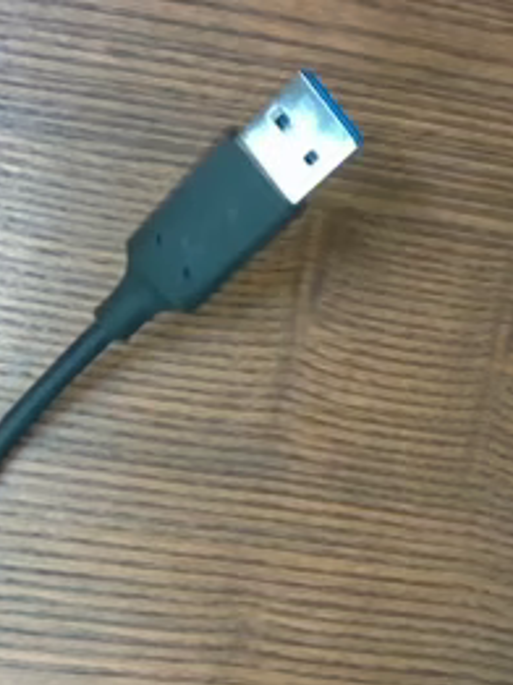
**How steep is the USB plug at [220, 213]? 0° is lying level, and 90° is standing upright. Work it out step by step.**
Ends: right [335, 101]; left [107, 323]
Axis, left to right (right, down, forward): (0.68, -0.58, -0.45)
Up: (-0.04, 0.00, -1.00)
Result: 25°.

